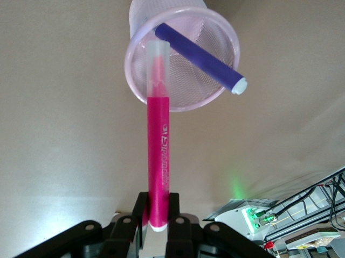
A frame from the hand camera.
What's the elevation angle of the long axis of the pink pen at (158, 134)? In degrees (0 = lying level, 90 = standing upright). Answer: 40°
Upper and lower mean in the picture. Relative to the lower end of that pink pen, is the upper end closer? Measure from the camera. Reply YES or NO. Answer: YES
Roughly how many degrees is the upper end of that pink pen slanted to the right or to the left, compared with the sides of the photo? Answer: 1° left
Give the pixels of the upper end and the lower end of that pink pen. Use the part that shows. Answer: (156, 40) and (160, 231)
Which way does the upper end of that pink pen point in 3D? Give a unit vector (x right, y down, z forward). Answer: (-0.01, -0.99, -0.15)
